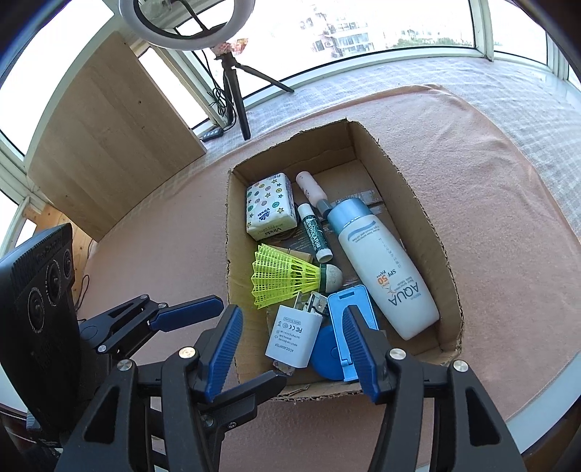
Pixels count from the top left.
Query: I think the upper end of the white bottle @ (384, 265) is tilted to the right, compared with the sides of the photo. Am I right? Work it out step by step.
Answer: Ends: upper (341, 202); lower (422, 330)
Result: nope
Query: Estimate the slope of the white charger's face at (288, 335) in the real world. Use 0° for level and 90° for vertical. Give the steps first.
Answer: Normal (right, down, forward): [-0.45, -0.44, -0.78]
Up: [-0.38, -0.47, -0.80]
Result: 5 deg
